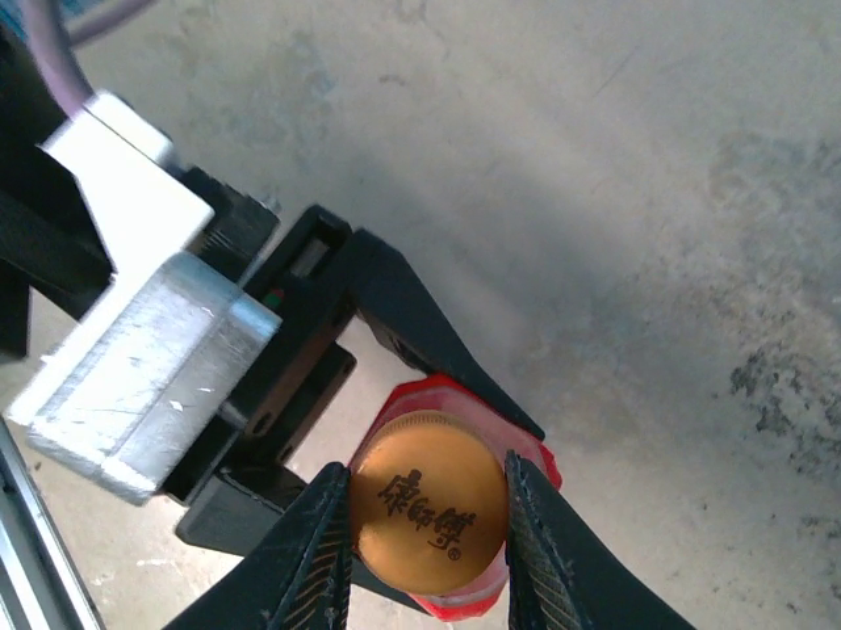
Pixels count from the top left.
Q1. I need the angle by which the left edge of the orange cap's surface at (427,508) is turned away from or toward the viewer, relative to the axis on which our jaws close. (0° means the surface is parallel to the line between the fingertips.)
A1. 3° toward

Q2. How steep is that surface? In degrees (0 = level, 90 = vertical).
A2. 13°

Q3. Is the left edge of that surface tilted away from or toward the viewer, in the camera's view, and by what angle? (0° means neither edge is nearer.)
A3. 3° toward

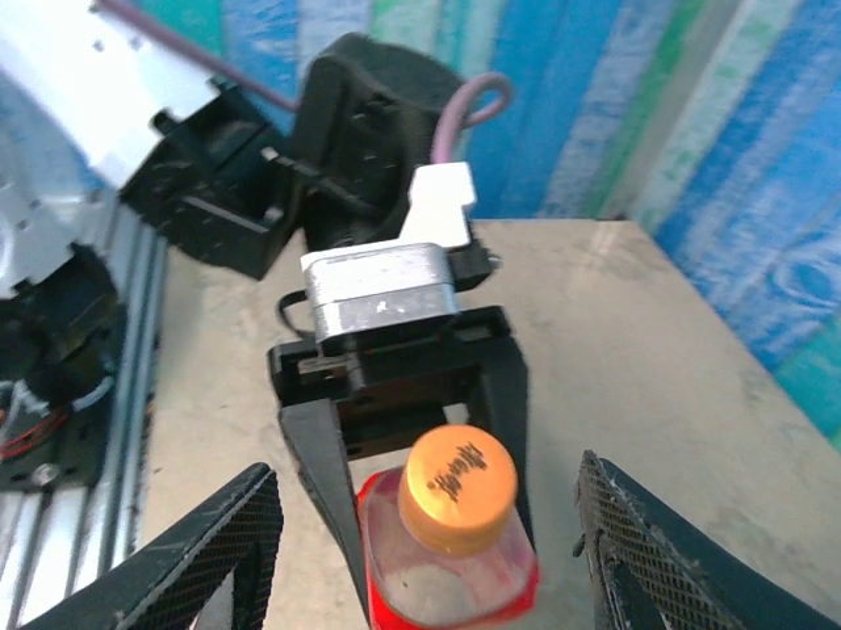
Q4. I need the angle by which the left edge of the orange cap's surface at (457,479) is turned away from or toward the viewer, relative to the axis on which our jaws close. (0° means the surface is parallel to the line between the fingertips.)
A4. 2° toward

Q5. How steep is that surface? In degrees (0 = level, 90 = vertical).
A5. 17°

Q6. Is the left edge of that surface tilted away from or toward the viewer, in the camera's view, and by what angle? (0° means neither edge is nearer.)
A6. 5° toward

